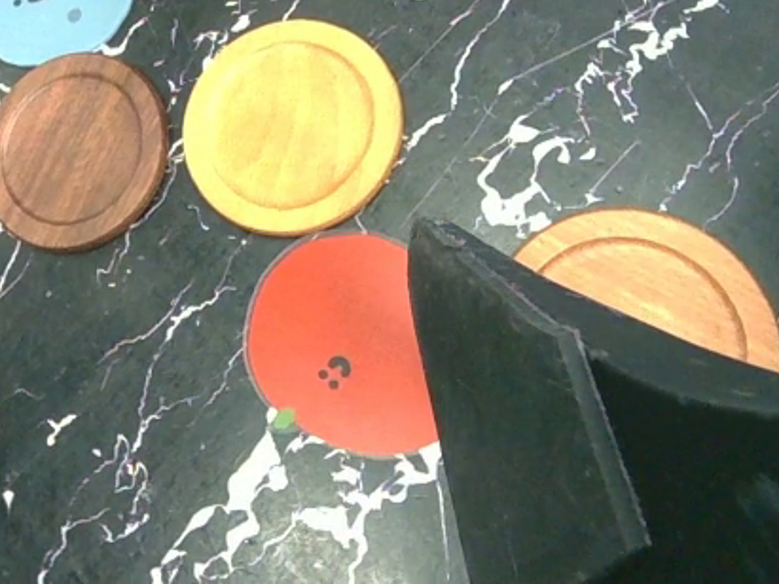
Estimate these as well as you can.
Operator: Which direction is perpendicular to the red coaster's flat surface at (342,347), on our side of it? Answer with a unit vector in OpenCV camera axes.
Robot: x=-0.12, y=-0.09, z=-0.99
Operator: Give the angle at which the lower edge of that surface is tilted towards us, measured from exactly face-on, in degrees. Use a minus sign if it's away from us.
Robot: 2
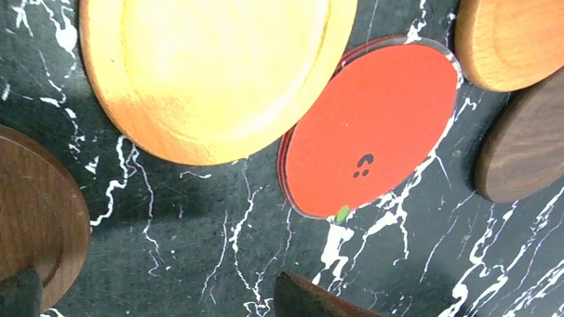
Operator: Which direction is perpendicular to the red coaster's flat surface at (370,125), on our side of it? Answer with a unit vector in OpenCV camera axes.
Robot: x=0.54, y=0.44, z=-0.72
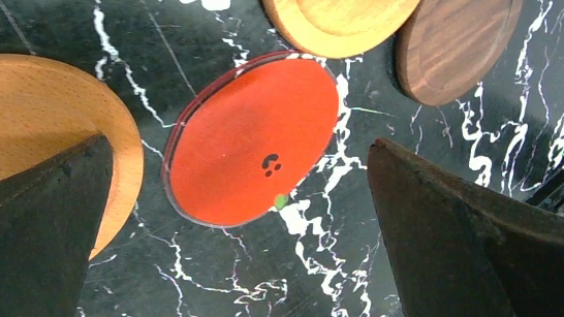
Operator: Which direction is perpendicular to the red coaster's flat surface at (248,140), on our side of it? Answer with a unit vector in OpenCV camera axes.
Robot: x=0.55, y=0.53, z=-0.64
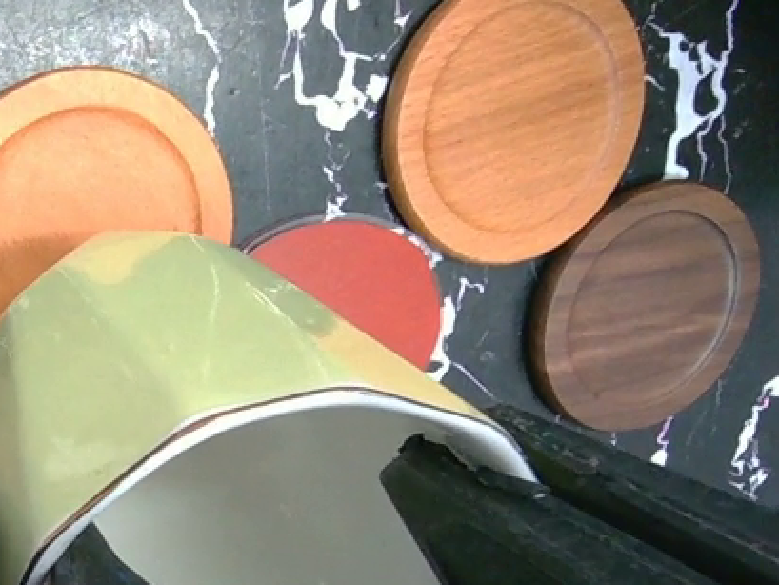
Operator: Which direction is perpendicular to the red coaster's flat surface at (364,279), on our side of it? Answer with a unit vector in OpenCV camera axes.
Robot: x=0.57, y=0.17, z=-0.80
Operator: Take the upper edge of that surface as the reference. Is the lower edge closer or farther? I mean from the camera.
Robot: farther
